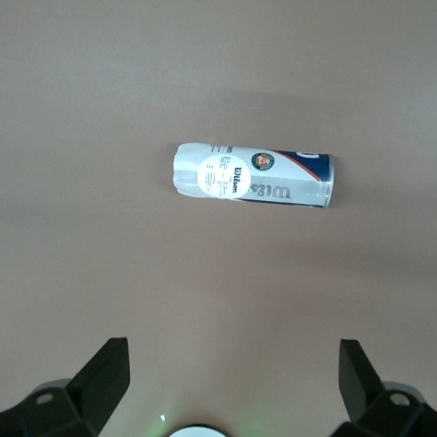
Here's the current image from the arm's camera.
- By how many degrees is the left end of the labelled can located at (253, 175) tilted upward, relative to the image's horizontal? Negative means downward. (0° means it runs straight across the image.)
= 6
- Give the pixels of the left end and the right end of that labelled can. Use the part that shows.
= (173, 166) and (332, 184)
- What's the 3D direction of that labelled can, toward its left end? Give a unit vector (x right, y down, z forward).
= (-0.99, -0.11, 0.12)
